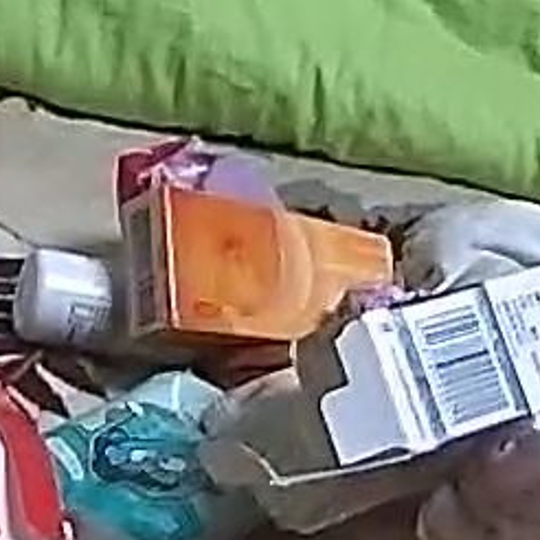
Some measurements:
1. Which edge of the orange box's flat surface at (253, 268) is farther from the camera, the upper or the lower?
The upper edge
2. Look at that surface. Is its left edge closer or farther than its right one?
Closer
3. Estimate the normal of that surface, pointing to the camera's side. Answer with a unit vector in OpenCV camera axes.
x=0.60, y=-0.36, z=-0.71
